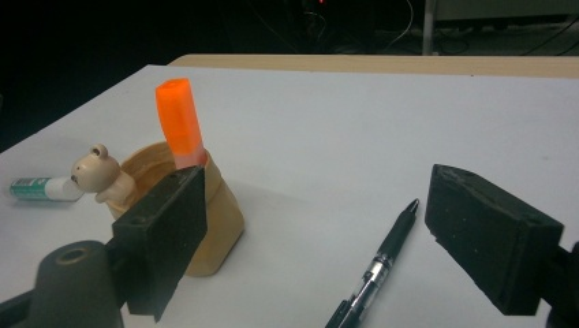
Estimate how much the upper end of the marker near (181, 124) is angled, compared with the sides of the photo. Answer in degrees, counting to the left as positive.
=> 15
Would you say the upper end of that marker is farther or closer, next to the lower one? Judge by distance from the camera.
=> closer
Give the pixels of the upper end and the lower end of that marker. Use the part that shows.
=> (169, 80) and (192, 167)
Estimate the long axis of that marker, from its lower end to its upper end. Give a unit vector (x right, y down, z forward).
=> (-0.09, -0.89, -0.45)
